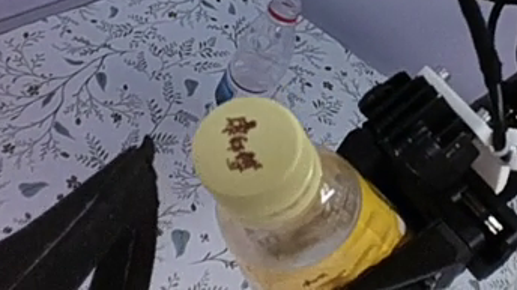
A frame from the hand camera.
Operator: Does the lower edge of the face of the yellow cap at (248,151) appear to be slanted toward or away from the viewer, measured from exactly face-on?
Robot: Toward.
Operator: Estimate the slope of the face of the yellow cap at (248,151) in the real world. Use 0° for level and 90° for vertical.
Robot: 39°.
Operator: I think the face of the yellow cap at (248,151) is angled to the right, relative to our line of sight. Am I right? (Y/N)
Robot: N
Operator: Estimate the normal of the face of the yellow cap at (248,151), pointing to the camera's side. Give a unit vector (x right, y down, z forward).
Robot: (-0.30, -0.30, -0.91)
